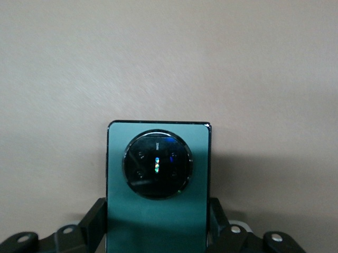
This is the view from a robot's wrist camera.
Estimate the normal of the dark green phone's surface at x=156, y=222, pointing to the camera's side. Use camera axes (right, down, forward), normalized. [0.00, 0.01, -1.00]
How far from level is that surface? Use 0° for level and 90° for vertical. 1 deg.
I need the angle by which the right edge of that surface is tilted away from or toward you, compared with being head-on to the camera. 3 deg toward.
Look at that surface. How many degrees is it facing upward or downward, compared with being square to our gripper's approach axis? 4 deg up.
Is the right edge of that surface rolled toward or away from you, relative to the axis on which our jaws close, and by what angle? 1 deg away.
